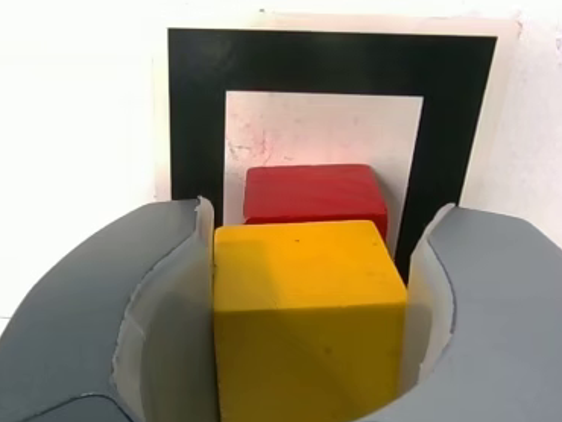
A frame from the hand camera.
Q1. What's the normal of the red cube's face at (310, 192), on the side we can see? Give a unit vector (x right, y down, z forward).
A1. (0.01, -0.90, -0.44)

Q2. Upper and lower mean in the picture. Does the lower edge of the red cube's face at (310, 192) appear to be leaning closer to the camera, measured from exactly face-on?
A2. Yes.

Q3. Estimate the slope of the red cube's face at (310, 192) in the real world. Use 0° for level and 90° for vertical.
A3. 88 degrees.

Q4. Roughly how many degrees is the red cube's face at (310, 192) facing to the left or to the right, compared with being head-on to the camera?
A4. 4 degrees right.

